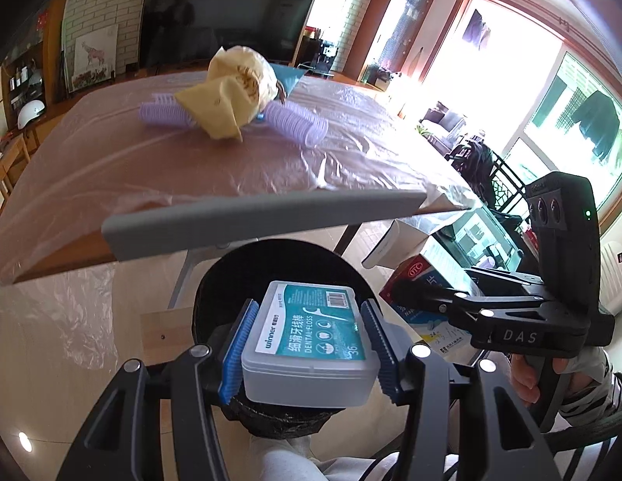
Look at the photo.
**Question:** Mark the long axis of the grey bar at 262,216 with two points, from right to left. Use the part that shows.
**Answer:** 426,200 and 103,244

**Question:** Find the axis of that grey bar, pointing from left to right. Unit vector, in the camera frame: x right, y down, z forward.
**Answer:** x=0.88, y=-0.15, z=0.45

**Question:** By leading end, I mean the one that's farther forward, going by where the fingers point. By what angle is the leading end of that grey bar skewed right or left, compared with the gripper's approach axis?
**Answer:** 63 degrees right.

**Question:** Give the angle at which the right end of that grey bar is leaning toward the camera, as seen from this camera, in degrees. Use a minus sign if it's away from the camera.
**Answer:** -27

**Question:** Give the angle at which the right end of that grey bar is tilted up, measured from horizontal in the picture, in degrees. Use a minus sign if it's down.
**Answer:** 8

